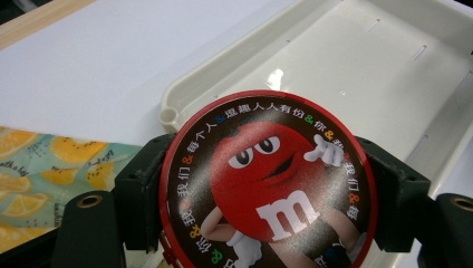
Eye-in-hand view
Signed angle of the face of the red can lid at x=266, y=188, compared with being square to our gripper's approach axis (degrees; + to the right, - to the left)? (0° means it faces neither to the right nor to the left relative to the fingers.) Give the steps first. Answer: Normal (right, down, forward): [0.06, -0.31, -0.95]
Fingers: [0.00, -0.30, 0.95]
Result: 5
